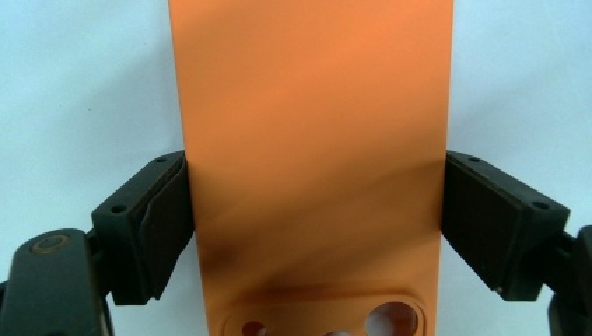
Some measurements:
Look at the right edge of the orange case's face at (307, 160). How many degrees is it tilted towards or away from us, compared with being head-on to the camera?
4° away
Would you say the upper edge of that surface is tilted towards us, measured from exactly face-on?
yes
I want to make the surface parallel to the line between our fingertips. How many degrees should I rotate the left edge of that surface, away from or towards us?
turn it 1° away from us
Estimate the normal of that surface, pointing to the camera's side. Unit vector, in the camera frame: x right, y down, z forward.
(0.03, 0.21, -0.98)
